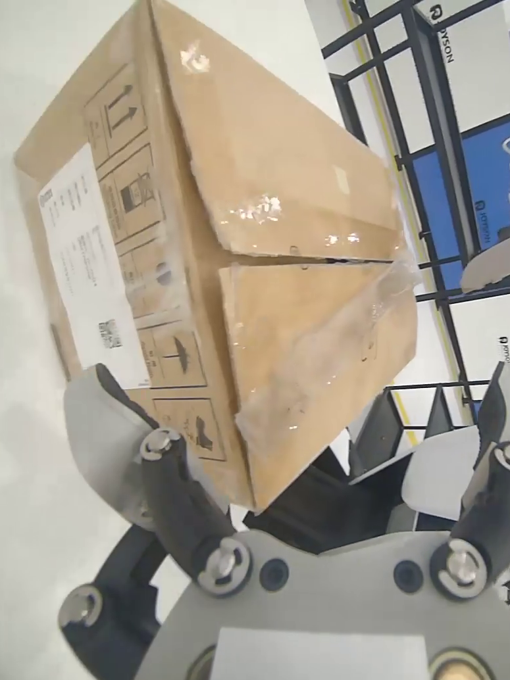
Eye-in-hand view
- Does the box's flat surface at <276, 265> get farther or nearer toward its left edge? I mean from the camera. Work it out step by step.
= Normal (right, down, forward): (0.71, -0.08, -0.70)
Result: nearer
